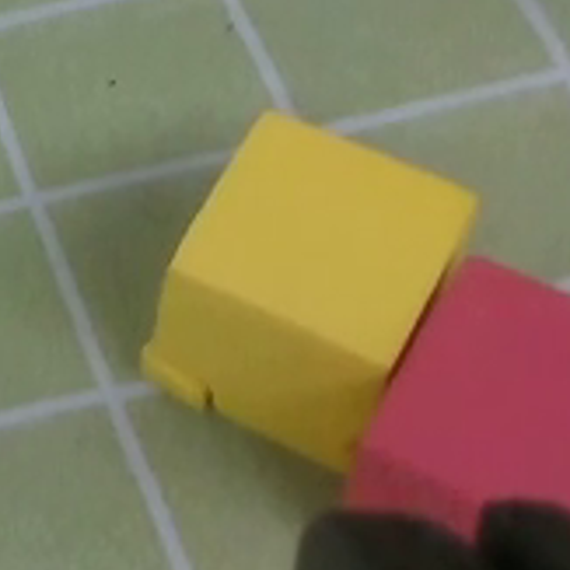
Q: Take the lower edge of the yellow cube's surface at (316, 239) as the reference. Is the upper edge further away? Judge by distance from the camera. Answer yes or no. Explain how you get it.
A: Normal (right, down, forward): [0.10, -0.51, -0.85]
Result: yes
